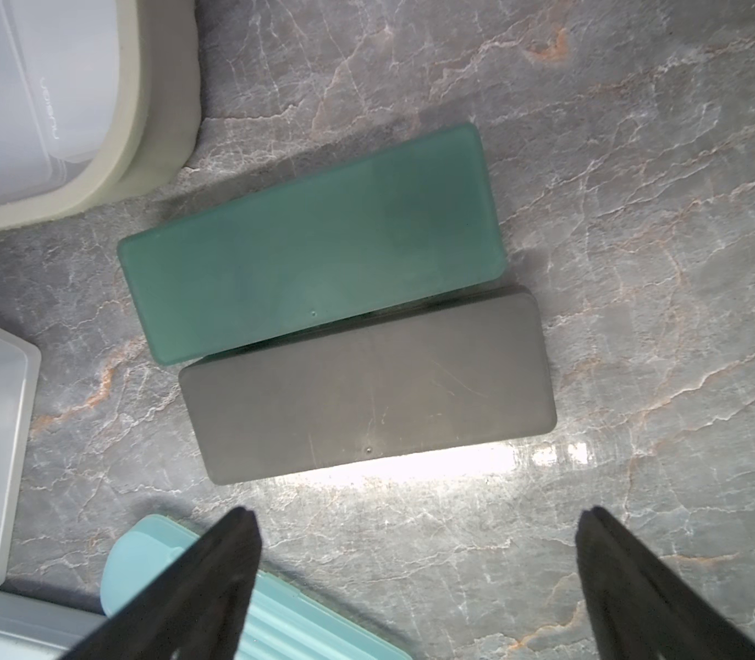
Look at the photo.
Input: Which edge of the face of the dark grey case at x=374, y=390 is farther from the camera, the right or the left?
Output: left
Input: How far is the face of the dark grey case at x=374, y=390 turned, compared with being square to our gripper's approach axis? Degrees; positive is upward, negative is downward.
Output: 16
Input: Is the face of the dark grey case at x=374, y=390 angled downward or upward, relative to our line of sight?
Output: down
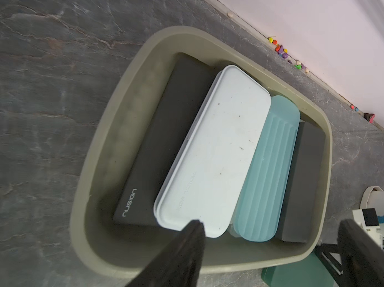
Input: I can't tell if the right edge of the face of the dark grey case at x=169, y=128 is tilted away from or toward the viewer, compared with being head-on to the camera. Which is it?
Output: away
